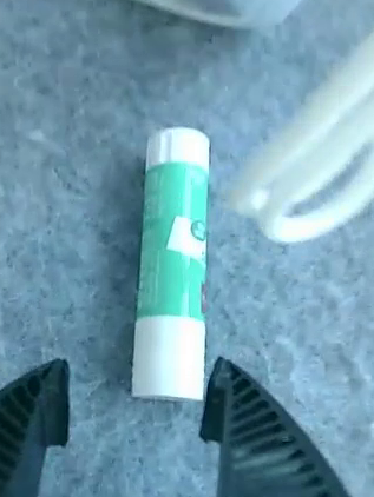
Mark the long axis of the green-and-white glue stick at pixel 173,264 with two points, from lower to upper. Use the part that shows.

171,399 and 175,127

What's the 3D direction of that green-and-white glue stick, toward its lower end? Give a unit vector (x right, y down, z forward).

[0.00, 0.94, -0.35]

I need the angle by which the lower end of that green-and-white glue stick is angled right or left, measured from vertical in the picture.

1° left

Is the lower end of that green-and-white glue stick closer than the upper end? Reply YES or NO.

YES

